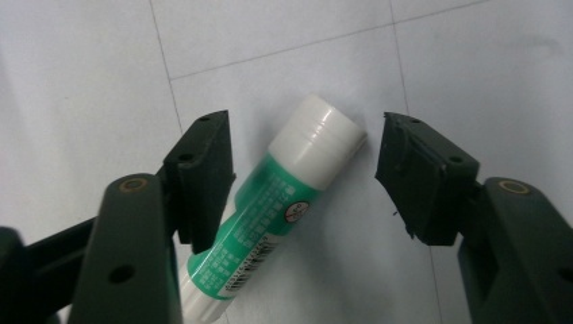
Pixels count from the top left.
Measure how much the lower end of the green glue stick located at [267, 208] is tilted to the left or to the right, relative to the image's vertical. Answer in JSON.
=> {"direction": "left", "degrees": 36}
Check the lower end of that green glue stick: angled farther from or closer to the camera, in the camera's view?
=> farther
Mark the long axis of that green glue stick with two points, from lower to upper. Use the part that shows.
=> [186, 320] and [337, 110]
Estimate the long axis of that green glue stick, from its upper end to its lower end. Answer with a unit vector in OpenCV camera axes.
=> (-0.57, 0.80, 0.18)
